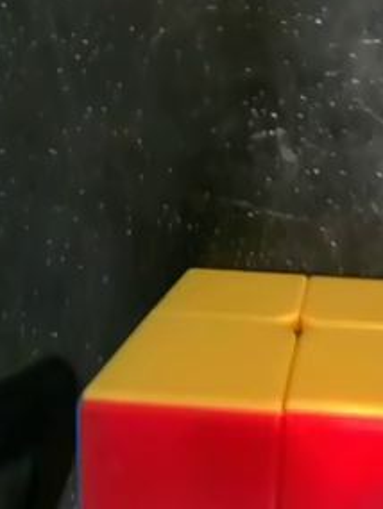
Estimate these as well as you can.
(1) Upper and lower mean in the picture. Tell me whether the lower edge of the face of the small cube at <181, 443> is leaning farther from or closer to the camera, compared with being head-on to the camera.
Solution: farther
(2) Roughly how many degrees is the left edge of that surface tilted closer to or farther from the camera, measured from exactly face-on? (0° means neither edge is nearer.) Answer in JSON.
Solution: {"direction": "farther", "degrees": 17}
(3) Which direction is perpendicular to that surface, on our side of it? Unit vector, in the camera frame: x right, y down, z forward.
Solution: x=-0.27, y=0.21, z=-0.94
